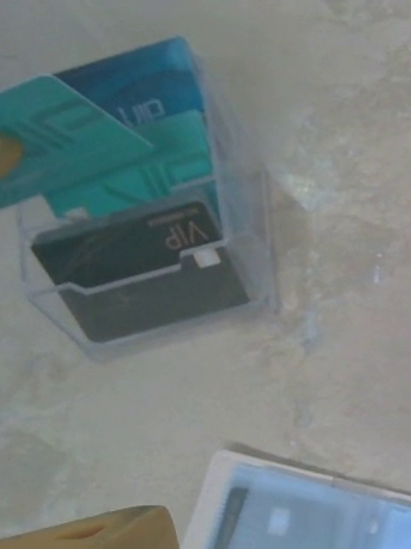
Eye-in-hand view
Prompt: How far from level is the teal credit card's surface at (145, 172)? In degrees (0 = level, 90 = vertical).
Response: 36°

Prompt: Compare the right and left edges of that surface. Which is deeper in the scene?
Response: left

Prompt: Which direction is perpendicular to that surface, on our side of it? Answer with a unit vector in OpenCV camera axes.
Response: (-0.39, 0.15, -0.91)

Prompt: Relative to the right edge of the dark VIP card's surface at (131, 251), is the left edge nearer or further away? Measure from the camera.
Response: further away

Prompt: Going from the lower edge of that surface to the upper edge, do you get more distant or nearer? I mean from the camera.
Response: nearer

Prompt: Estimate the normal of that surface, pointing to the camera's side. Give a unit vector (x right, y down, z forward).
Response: (-0.35, 0.30, -0.89)

